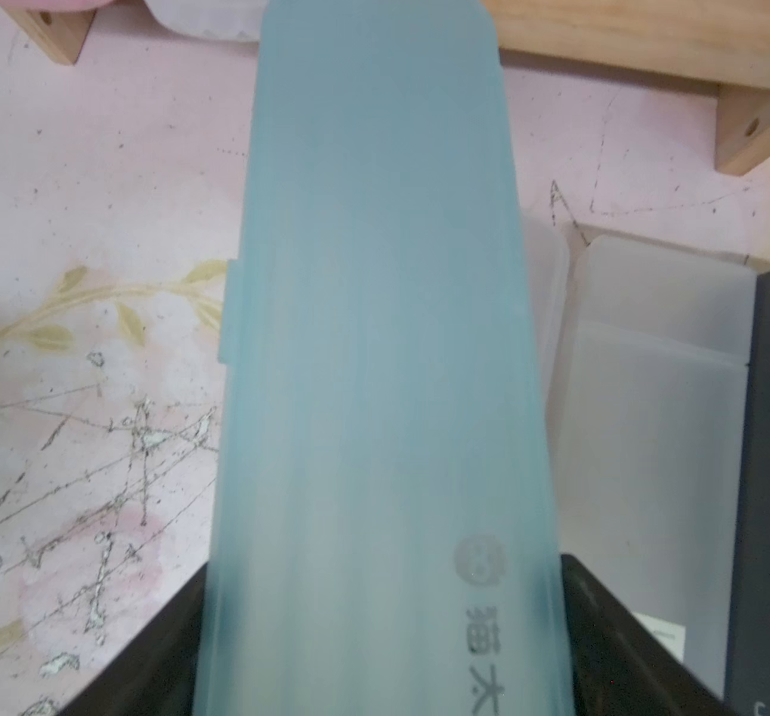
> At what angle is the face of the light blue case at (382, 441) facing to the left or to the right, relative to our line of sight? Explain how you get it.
Normal (right, down, forward): [0.02, -0.29, -0.96]
Result: 1 deg right
